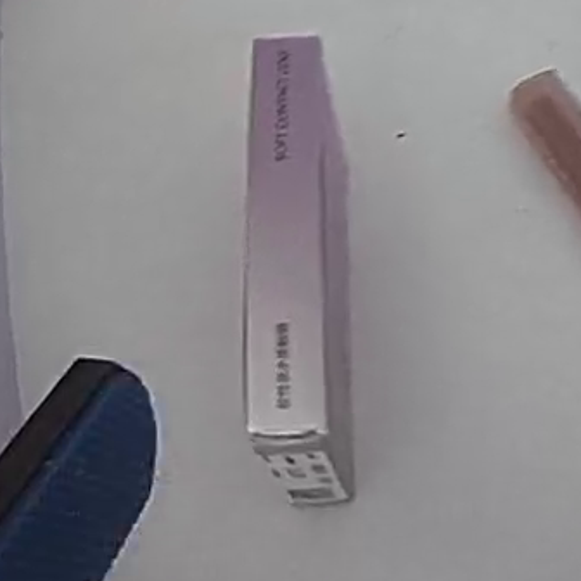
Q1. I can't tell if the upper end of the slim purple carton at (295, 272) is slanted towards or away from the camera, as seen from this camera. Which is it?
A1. away from the camera

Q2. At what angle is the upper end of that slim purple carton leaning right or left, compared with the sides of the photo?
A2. 2° left

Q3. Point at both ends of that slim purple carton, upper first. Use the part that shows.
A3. (292, 37) and (307, 507)

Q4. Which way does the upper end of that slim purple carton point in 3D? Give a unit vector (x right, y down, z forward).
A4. (-0.02, -0.92, 0.38)

